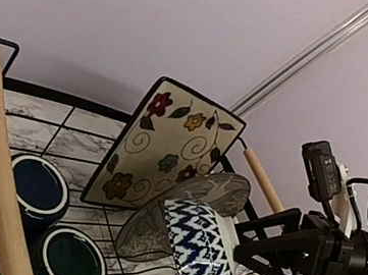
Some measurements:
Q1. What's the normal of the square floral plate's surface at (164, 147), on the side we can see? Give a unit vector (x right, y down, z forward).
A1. (0.51, 0.60, -0.62)

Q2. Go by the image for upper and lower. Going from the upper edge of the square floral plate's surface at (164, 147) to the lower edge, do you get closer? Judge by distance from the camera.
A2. no

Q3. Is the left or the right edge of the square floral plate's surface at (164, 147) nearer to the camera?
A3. left

